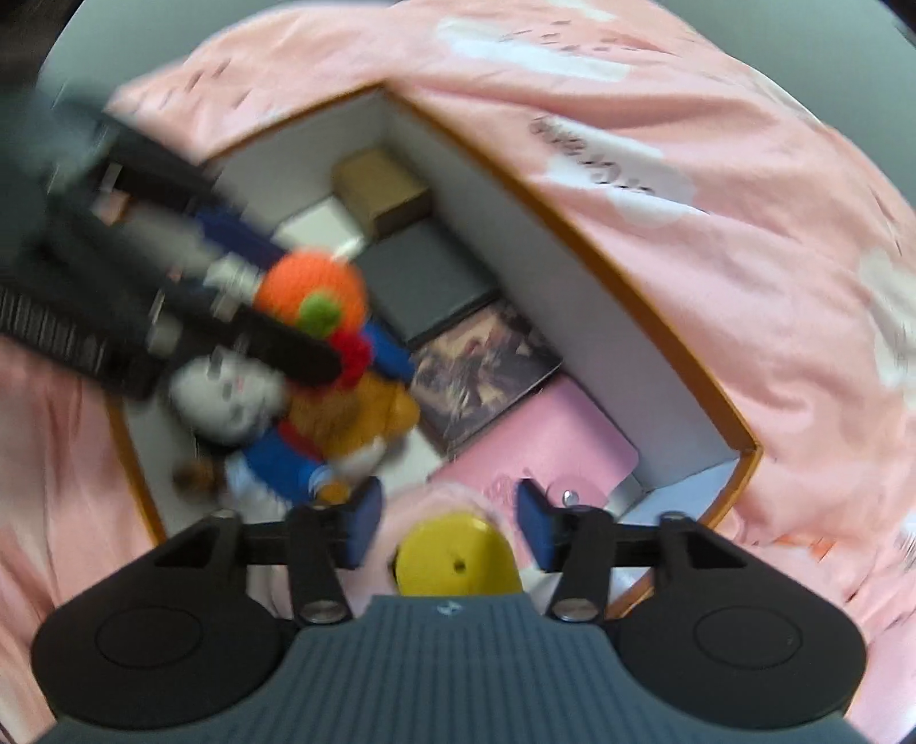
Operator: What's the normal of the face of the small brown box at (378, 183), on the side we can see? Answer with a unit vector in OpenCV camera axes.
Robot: [0.05, -0.33, -0.94]
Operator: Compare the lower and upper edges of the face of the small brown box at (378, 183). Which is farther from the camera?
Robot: Upper.
